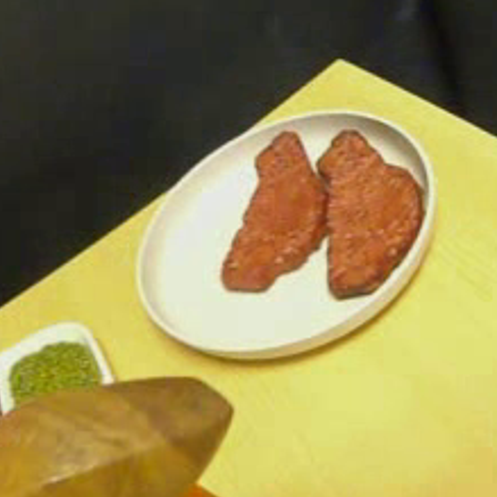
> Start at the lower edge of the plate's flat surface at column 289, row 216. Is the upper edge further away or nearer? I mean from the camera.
Further away
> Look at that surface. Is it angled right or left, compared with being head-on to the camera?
Left
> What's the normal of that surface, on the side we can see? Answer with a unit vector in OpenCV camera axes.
x=-0.52, y=-0.51, z=-0.69
